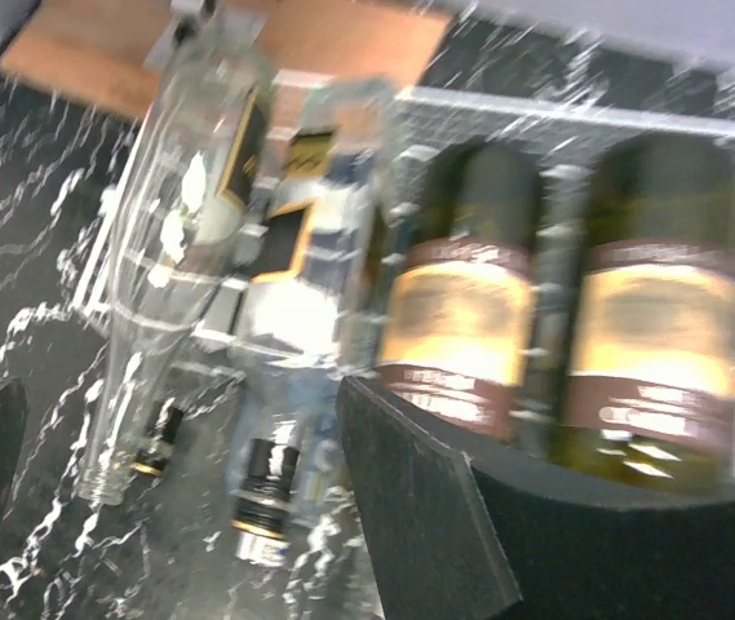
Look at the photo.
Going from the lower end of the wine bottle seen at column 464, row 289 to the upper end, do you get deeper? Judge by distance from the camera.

yes

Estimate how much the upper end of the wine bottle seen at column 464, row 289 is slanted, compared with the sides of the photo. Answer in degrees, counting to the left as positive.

-7

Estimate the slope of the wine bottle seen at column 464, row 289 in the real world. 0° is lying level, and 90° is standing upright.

2 degrees

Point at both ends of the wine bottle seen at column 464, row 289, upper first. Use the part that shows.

column 483, row 141 and column 446, row 430

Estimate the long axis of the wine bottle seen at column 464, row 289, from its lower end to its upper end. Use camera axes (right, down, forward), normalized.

[0.16, -0.91, 0.39]

